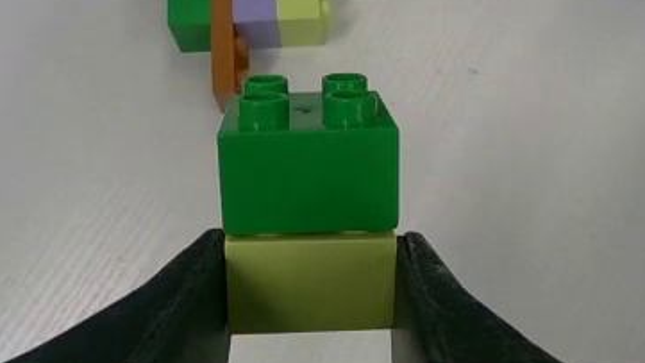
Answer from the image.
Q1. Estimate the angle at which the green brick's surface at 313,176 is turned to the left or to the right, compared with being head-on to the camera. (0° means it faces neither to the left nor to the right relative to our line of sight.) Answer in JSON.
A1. {"direction": "none", "degrees": 0}

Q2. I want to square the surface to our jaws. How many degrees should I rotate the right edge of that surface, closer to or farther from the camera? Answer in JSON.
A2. {"turn": "closer", "degrees": 2}

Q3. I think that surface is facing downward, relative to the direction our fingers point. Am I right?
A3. no

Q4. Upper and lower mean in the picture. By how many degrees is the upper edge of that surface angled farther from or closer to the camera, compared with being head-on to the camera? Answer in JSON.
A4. {"direction": "closer", "degrees": 18}

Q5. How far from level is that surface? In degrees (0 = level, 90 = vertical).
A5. 30 deg

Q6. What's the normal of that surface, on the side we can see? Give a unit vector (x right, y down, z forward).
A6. x=0.01, y=0.32, z=-0.95

